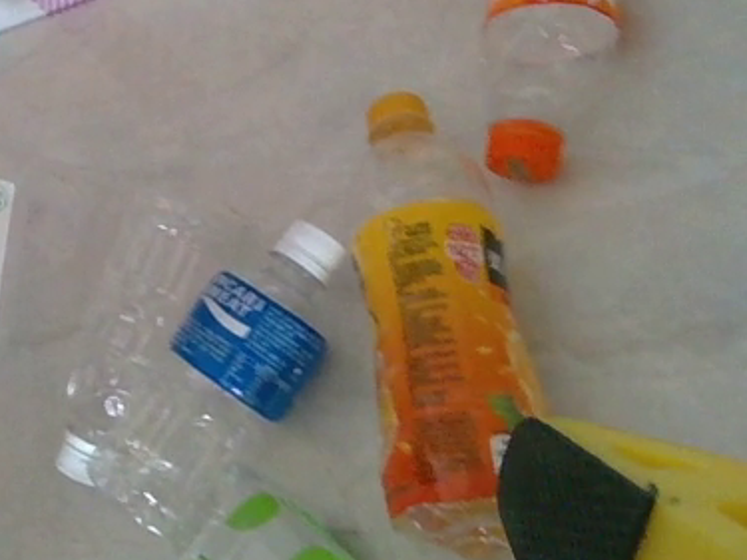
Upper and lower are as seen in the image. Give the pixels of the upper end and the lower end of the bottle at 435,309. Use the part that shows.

408,92 and 464,551

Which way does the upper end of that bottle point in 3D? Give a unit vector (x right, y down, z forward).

x=-0.03, y=-0.83, z=0.56

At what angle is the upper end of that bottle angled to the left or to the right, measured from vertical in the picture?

7 degrees to the left

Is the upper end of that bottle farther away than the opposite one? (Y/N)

Y

